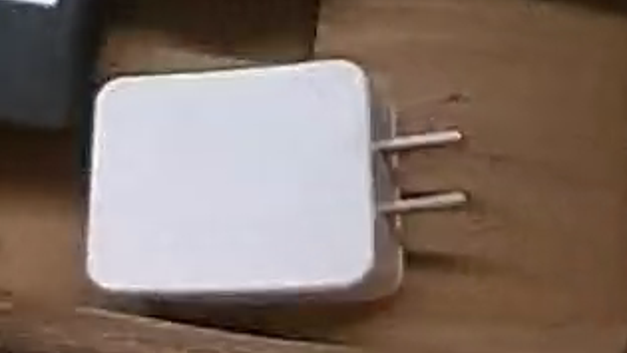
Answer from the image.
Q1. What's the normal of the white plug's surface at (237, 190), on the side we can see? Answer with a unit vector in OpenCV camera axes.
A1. (-0.17, -0.18, -0.97)

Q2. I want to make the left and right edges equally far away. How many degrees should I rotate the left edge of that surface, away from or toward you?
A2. Turn it toward me by 13°

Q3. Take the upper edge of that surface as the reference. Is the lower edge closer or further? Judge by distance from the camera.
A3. Closer

